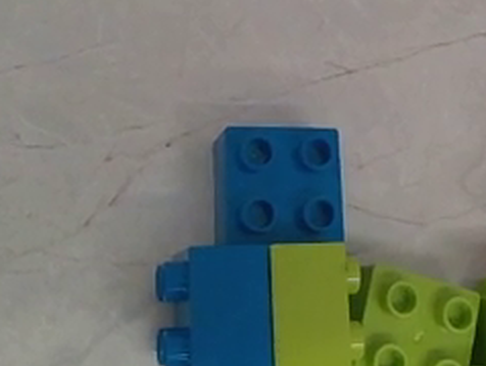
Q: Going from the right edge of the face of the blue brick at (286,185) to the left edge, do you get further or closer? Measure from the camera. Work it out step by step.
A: Normal (right, down, forward): (0.16, -0.17, -0.97)
Result: Closer
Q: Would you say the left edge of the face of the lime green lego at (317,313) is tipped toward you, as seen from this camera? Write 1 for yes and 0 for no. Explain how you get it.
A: Normal (right, down, forward): (0.20, -0.15, -0.97)
Result: 1
